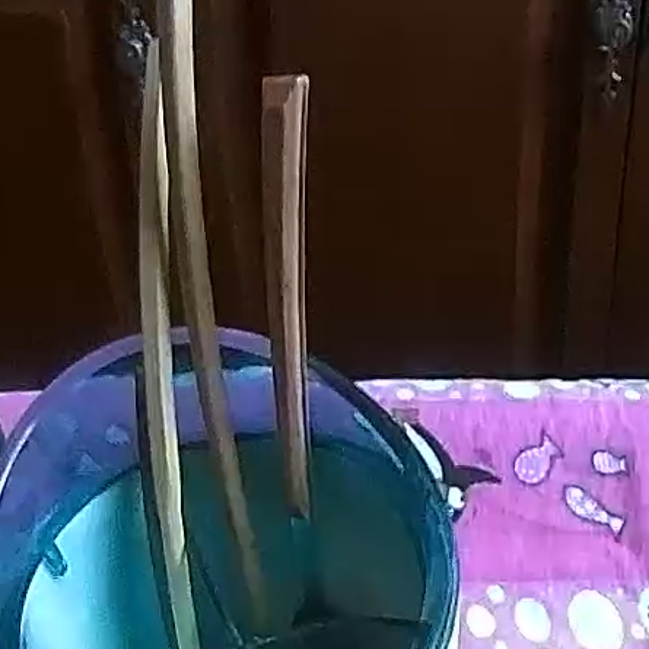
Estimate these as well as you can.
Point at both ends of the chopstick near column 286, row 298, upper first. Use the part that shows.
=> column 288, row 75 and column 301, row 521
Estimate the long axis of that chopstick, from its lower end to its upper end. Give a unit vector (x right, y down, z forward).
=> x=-0.04, y=-0.96, z=-0.27
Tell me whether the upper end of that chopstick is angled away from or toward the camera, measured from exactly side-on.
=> Toward
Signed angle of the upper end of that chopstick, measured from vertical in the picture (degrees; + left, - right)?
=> 2
